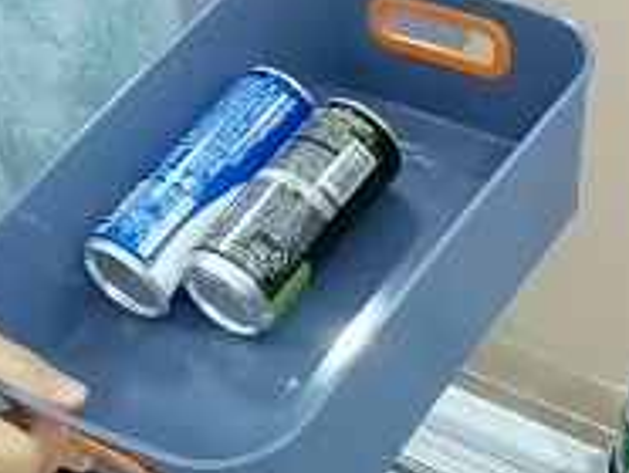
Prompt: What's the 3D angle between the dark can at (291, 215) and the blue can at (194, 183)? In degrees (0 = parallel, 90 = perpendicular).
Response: 2°

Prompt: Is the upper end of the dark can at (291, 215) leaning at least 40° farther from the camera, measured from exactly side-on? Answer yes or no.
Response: No

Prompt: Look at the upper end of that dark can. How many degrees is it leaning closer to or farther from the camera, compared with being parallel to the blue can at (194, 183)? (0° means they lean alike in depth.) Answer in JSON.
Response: {"direction": "none", "degrees": 0}

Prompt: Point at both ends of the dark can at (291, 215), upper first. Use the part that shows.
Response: (377, 118) and (207, 314)

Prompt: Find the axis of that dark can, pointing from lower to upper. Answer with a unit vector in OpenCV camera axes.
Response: [0.57, -0.68, 0.46]

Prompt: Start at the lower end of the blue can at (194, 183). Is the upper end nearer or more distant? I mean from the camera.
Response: More distant

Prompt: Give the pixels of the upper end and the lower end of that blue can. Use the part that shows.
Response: (288, 76) and (102, 292)

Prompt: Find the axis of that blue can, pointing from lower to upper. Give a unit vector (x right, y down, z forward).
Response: [0.54, -0.70, 0.46]

